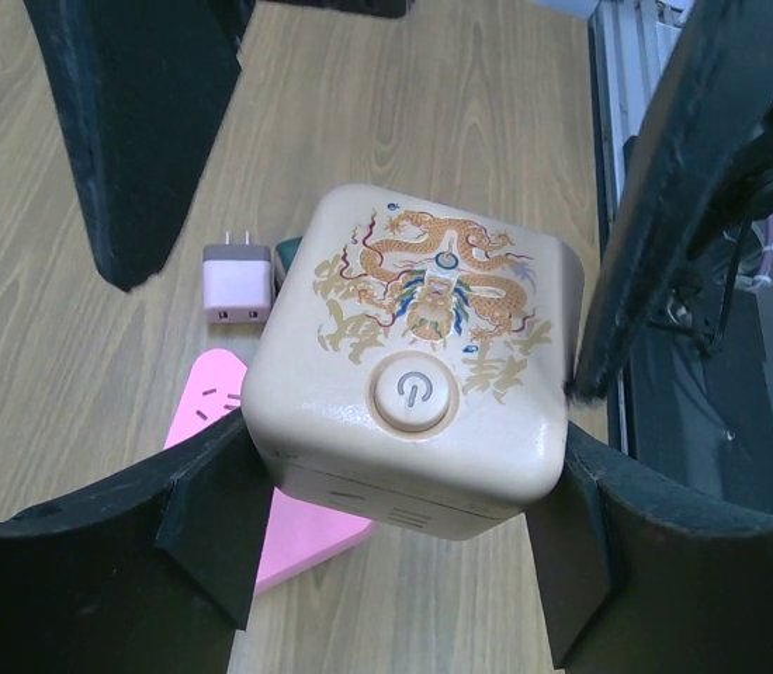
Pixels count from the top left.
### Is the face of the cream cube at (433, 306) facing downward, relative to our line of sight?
no

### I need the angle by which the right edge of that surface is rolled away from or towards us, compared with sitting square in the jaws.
7 degrees away

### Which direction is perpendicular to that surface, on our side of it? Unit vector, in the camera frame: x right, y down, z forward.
(0.06, -0.45, -0.89)

